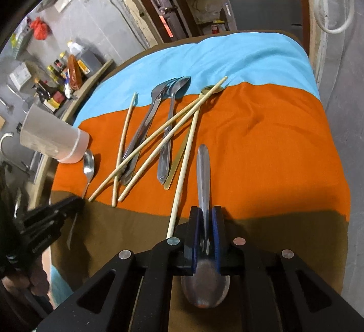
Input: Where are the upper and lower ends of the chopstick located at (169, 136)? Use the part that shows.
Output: (227, 76) and (118, 201)
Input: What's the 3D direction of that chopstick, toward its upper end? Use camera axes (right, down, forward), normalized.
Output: [0.64, -0.77, 0.01]
